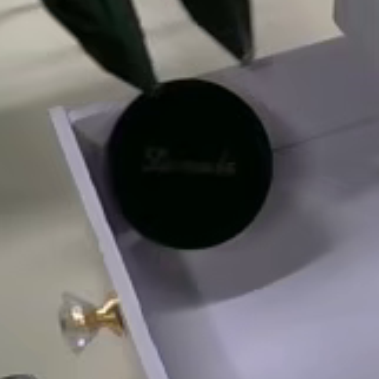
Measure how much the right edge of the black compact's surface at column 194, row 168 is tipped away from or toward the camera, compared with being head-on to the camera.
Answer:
4 degrees away.
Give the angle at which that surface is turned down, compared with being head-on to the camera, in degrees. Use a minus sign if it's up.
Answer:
1
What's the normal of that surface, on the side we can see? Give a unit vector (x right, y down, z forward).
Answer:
x=0.07, y=0.03, z=-1.00
